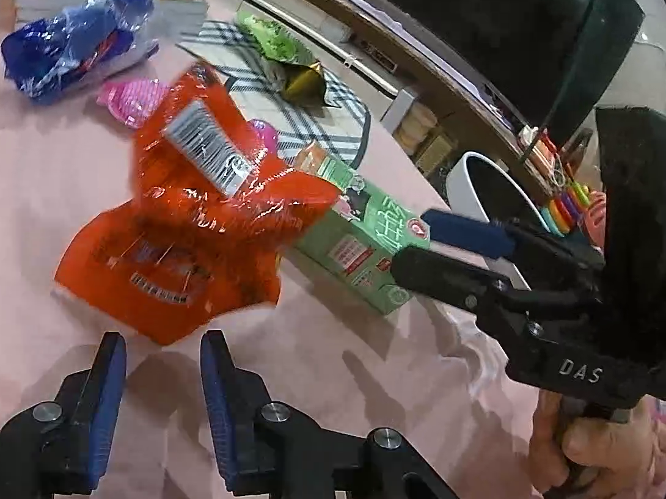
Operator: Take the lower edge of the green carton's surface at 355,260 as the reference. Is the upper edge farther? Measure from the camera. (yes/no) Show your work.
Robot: Normal (right, down, forward): x=-0.21, y=0.57, z=-0.79
Result: no
